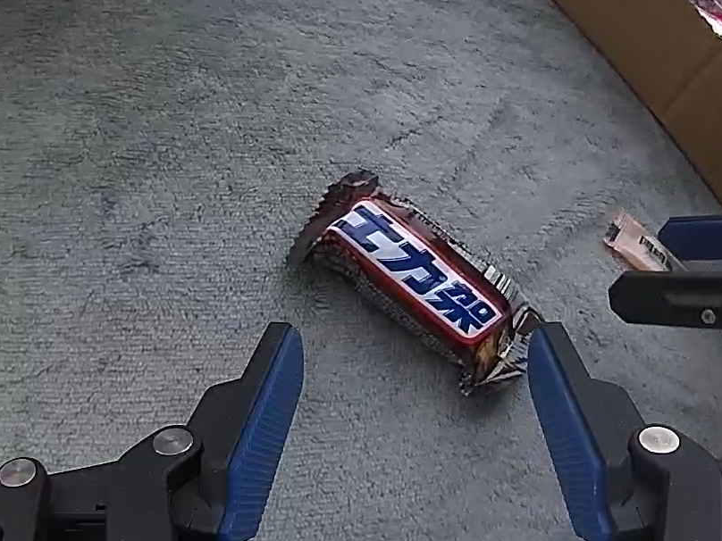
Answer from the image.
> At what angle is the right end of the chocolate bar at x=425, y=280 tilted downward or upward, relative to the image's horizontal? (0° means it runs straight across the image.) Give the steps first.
Ends: right x=531, y=362; left x=321, y=196
Result: 38° down.
